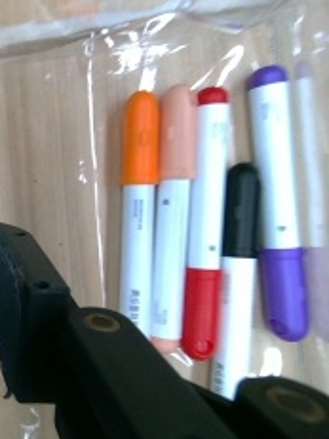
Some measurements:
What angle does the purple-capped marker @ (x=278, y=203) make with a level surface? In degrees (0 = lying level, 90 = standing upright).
2°
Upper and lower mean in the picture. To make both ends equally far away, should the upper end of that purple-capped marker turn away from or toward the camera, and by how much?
turn it away from the camera by 2°
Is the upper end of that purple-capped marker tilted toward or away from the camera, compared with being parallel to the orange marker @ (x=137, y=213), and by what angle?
toward the camera by 3°
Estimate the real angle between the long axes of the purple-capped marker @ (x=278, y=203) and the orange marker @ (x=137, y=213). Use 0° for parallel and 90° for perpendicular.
7°
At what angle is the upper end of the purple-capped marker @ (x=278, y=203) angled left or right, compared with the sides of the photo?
left by 5°
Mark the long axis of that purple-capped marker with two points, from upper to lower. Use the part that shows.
(x=266, y=67) and (x=290, y=340)
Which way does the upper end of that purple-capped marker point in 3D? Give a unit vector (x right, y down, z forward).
[-0.08, -1.00, -0.04]
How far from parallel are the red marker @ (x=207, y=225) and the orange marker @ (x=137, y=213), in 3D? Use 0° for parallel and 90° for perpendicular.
1°
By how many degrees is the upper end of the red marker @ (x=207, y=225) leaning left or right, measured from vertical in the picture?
right by 4°
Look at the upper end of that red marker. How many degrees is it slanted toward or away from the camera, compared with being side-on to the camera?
0°
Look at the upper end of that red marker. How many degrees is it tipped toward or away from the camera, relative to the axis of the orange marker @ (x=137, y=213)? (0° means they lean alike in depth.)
away from the camera by 1°
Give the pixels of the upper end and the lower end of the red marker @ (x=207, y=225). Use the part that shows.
(x=216, y=87) and (x=198, y=360)
